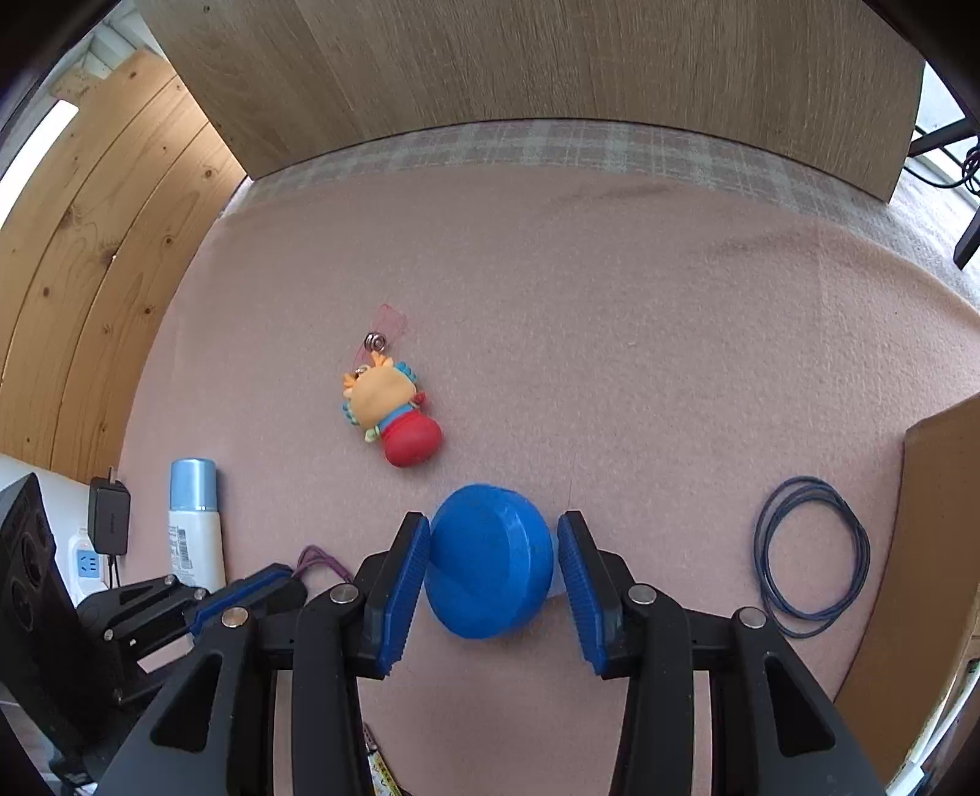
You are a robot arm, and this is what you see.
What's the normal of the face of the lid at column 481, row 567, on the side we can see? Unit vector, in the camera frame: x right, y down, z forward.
(-0.57, -0.27, -0.77)
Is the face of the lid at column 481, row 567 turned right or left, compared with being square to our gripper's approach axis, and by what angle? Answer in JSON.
{"direction": "left", "degrees": 39}
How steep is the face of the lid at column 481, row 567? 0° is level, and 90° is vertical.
18 degrees
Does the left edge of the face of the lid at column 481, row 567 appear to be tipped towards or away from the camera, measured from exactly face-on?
Away
